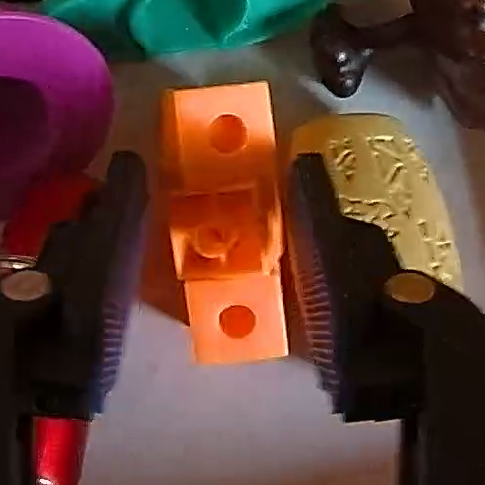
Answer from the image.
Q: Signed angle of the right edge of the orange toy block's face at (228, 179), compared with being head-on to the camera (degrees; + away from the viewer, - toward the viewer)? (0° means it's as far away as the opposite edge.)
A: 7
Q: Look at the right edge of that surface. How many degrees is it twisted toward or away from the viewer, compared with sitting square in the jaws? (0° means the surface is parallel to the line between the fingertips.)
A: away by 5°
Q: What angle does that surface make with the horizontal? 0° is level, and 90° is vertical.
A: 21°
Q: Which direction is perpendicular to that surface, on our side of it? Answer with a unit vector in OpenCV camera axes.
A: [0.14, 0.14, -0.98]
